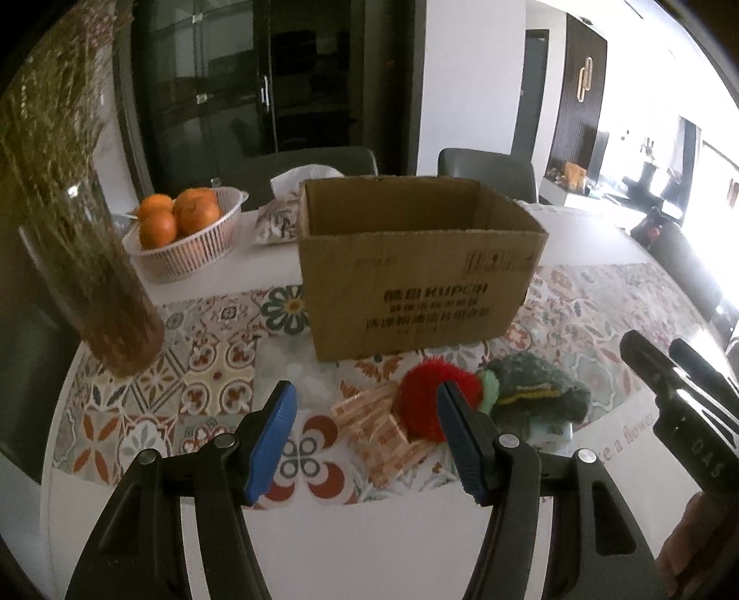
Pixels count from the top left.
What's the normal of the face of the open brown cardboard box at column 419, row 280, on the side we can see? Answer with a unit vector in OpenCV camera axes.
(0.15, 0.67, -0.73)

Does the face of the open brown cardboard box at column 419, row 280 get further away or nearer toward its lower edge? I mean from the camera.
Further away.

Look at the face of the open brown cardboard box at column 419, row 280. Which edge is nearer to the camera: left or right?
The left edge.

